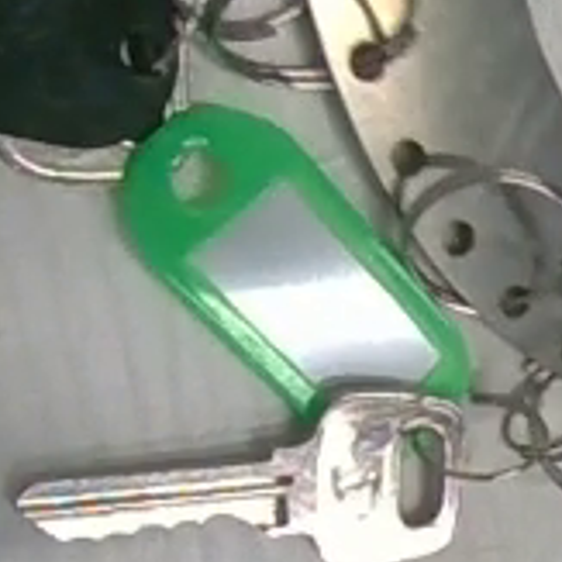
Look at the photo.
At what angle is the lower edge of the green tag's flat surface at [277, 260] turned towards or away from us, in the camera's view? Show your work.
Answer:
Normal (right, down, forward): x=0.38, y=0.20, z=-0.90
Result: 12 degrees away
